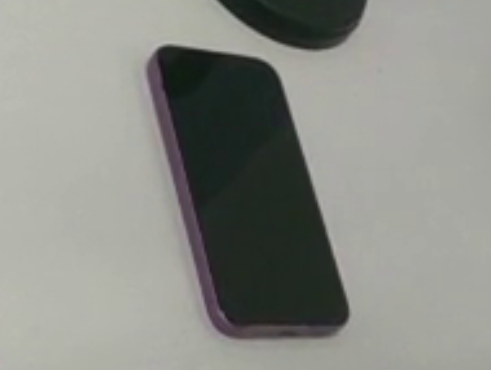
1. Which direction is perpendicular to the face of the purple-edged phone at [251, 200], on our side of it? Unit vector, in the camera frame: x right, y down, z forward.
(0.51, -0.50, -0.70)
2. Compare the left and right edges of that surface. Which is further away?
The right edge
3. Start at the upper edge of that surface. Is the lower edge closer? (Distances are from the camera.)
Yes
